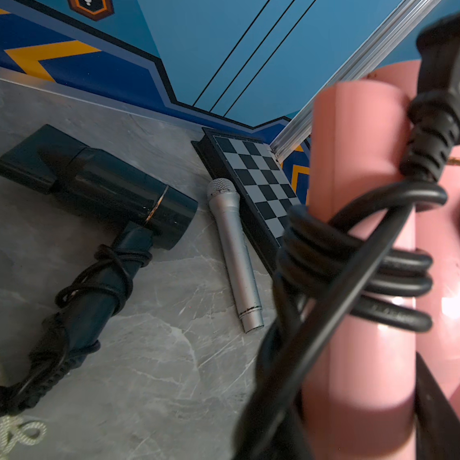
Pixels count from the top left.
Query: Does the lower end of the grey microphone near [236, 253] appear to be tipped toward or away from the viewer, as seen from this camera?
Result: Toward.
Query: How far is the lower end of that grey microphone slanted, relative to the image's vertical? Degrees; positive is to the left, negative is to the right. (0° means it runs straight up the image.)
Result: -14
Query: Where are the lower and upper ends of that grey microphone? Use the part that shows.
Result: [255, 329] and [218, 178]
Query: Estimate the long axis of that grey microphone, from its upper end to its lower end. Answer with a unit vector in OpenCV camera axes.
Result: [0.22, 0.87, -0.44]
